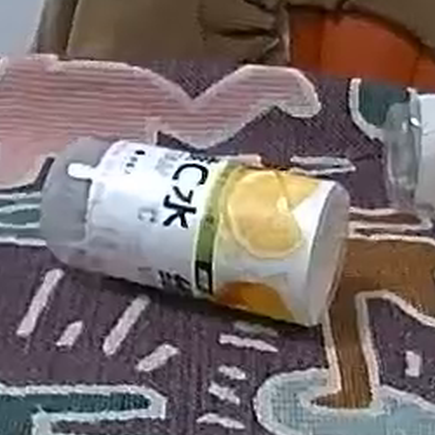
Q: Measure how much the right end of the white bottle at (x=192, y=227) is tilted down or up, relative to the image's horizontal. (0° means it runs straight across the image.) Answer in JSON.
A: {"direction": "down", "degrees": 12}
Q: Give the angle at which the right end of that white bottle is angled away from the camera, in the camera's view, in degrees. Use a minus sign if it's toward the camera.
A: -19
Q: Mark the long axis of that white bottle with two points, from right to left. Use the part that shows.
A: (x=342, y=259) and (x=41, y=196)
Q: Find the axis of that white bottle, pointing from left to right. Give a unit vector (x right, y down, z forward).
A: [0.94, 0.18, -0.30]
